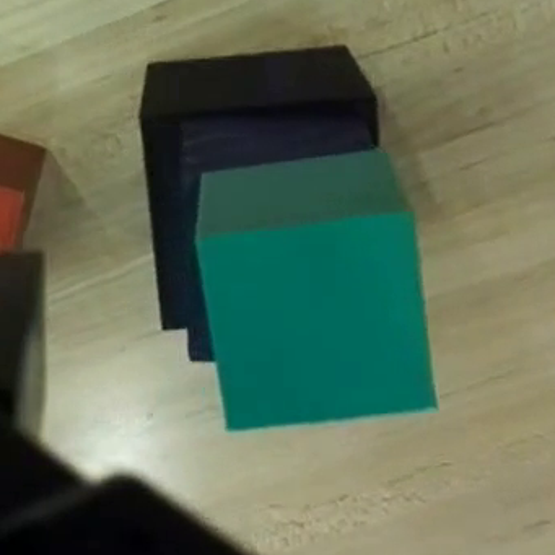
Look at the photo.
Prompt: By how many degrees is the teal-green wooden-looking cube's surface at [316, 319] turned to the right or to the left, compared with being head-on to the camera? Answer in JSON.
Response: {"direction": "right", "degrees": 2}

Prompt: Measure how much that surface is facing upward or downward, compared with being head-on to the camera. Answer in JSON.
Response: {"direction": "down", "degrees": 21}

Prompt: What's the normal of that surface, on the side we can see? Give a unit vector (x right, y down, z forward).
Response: (0.00, 0.33, -0.95)

